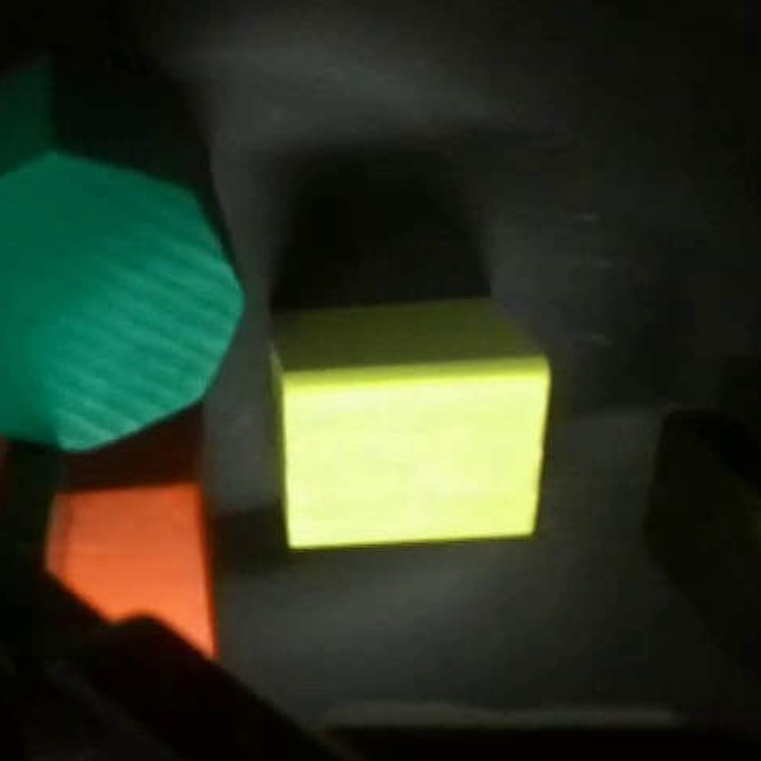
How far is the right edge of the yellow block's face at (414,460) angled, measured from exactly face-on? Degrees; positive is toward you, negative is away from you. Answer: -3
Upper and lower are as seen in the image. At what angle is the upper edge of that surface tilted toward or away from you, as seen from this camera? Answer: toward by 36 deg
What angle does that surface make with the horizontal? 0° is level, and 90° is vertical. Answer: 6 deg
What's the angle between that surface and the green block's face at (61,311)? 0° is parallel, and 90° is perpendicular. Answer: 6 deg
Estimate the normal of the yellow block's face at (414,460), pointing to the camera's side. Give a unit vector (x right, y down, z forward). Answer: [0.03, 0.53, -0.85]
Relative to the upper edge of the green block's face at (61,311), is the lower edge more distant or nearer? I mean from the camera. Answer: more distant
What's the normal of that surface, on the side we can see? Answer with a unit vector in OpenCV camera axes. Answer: [0.12, 0.57, -0.82]
